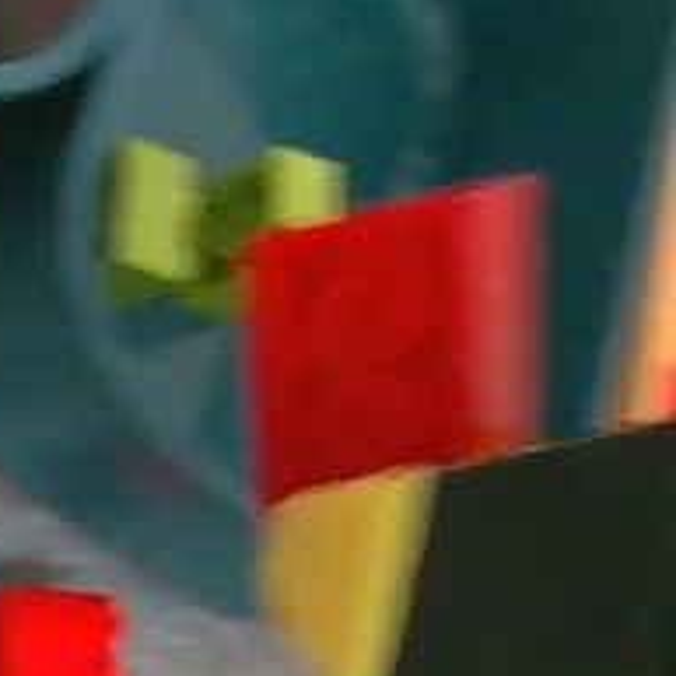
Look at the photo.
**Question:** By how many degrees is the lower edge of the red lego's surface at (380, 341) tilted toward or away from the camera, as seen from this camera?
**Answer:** 2° toward the camera.

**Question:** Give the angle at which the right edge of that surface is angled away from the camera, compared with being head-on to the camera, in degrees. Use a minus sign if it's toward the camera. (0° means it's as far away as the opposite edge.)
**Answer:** -13

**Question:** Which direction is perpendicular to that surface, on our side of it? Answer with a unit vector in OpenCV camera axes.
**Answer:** (-0.25, -0.03, -0.97)

